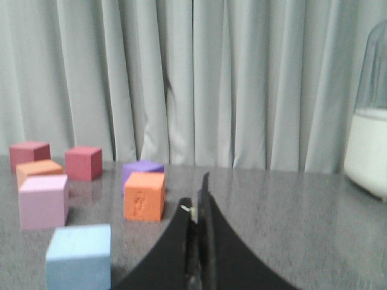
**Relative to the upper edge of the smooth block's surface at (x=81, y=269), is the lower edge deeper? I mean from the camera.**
Yes

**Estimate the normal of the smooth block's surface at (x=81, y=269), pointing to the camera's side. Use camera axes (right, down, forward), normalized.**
[0.28, 0.22, -0.94]

